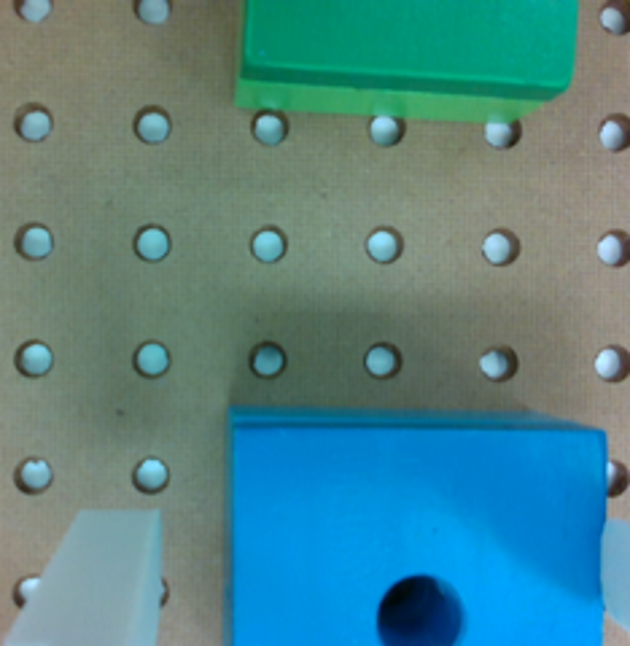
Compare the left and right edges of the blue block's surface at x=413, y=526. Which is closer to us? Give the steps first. Normal (right, down, forward): x=0.19, y=0.04, z=-0.98
Result: The left edge.
